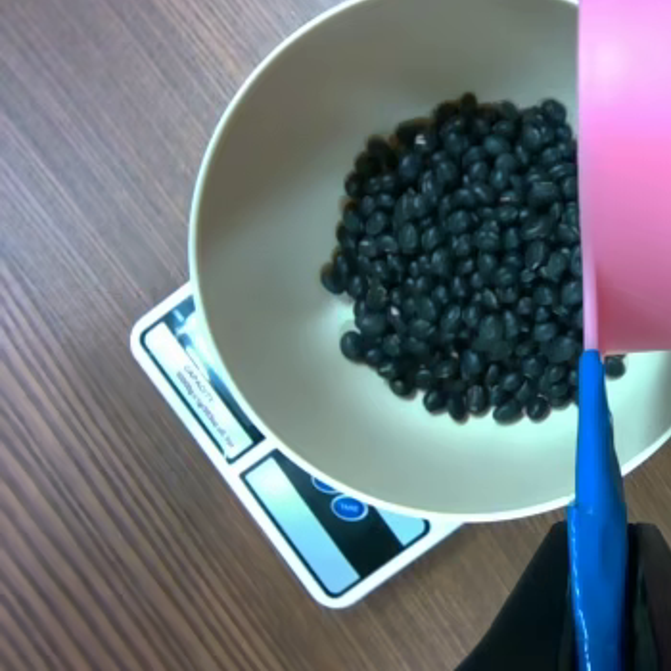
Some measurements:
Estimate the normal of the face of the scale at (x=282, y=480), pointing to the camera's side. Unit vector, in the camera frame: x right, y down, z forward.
x=-0.42, y=0.05, z=-0.91

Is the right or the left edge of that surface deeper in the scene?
The left edge.

